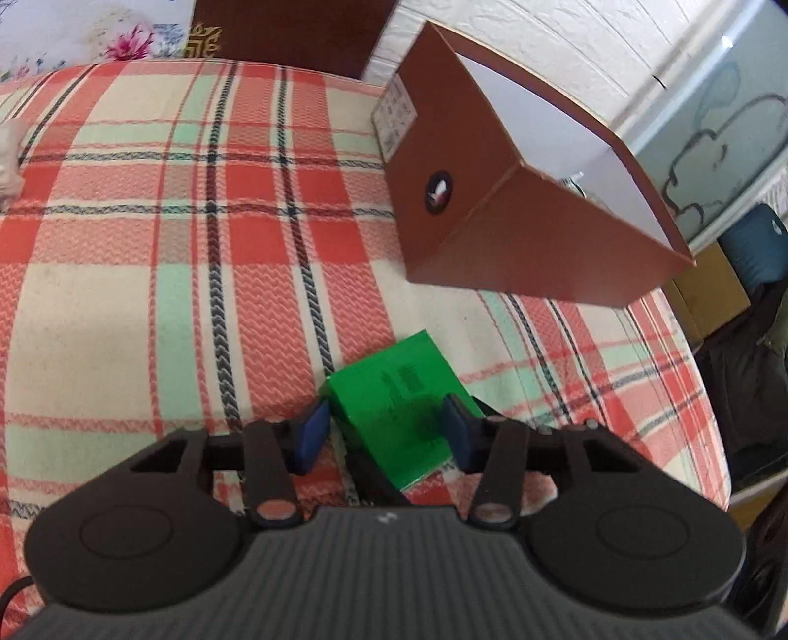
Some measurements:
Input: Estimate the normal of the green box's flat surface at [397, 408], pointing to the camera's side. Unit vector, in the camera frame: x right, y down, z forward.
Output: (0.30, -0.51, -0.81)
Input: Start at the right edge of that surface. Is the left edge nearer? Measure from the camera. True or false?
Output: true
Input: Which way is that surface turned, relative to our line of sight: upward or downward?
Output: up
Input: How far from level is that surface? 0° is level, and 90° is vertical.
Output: 8°
